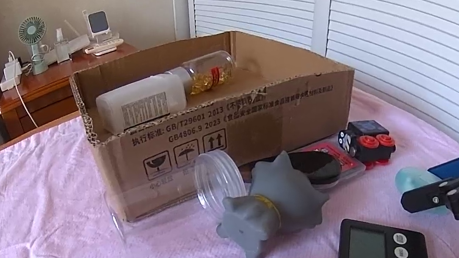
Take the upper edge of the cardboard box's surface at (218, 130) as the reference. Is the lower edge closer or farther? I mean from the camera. farther
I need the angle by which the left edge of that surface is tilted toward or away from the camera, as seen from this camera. 32° toward
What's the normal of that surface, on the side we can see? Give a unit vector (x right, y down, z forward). [0.52, 0.38, -0.76]
